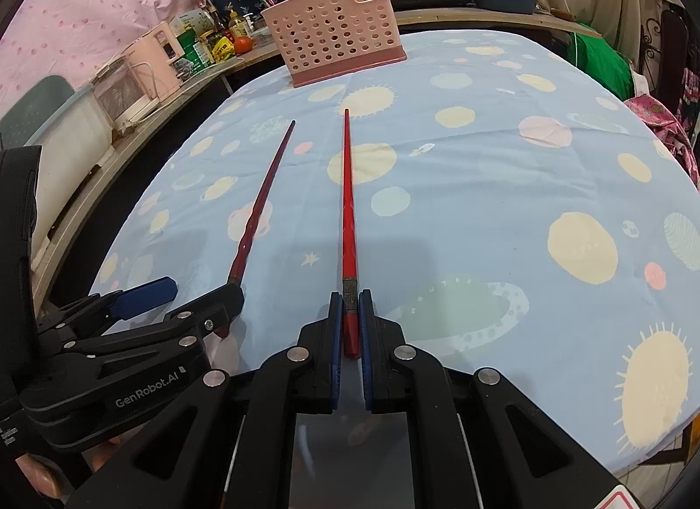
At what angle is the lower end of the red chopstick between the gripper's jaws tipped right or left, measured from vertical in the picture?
1° right

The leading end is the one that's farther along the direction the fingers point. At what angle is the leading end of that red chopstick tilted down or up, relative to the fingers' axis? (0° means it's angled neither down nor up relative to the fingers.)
34° up

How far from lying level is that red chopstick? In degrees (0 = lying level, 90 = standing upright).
2°

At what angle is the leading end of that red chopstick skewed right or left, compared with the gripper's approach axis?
2° left

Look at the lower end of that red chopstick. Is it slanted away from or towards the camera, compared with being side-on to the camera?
Towards the camera

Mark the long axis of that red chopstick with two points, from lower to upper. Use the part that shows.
(351, 359) and (346, 109)

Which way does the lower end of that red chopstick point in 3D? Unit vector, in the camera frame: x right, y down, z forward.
(0.02, 0.80, -0.61)

